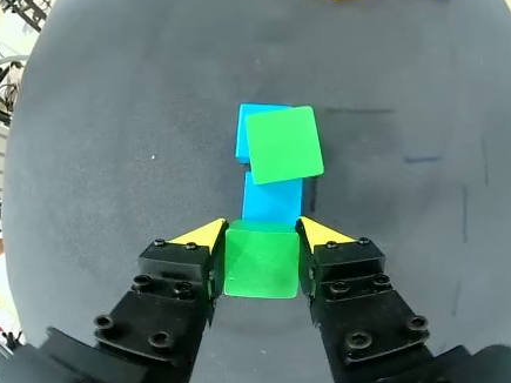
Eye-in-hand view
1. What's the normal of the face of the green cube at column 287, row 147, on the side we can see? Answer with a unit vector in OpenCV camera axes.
x=-0.07, y=0.00, z=-1.00
